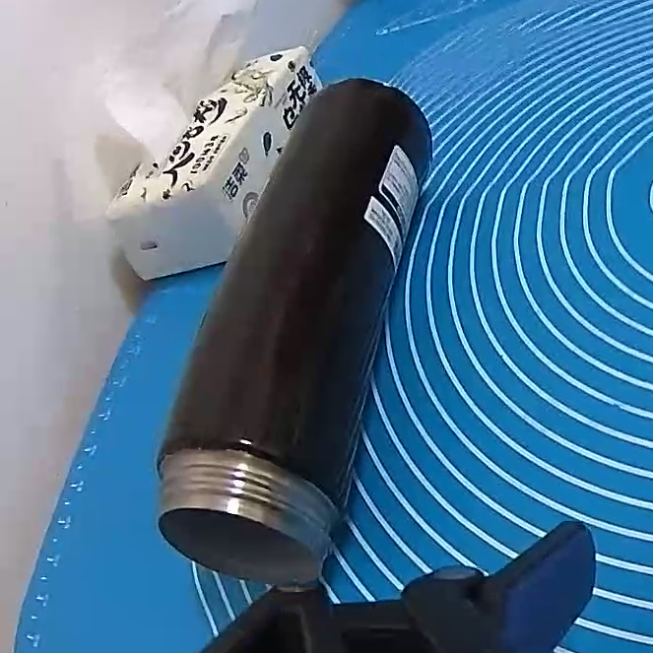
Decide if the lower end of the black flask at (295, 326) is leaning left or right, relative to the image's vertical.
Left
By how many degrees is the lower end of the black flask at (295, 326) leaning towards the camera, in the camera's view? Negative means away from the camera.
40
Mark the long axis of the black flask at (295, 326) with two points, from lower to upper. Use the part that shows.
(238, 577) and (389, 86)
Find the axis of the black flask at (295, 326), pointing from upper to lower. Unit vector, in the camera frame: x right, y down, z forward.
x=-0.24, y=0.78, z=-0.59
